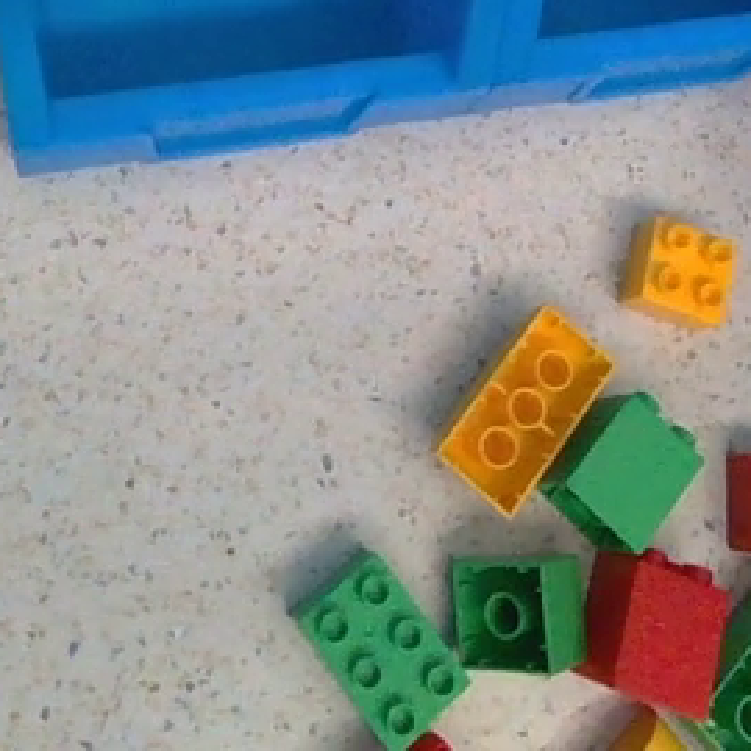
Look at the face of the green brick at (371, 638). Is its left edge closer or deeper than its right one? Closer
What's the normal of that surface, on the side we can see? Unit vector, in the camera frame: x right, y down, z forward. x=0.21, y=-0.09, z=-0.97
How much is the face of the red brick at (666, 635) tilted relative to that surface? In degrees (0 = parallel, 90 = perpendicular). 2 degrees
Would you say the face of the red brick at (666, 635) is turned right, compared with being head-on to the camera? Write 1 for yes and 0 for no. 1
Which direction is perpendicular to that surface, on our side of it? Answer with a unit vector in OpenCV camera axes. x=0.21, y=-0.06, z=-0.98
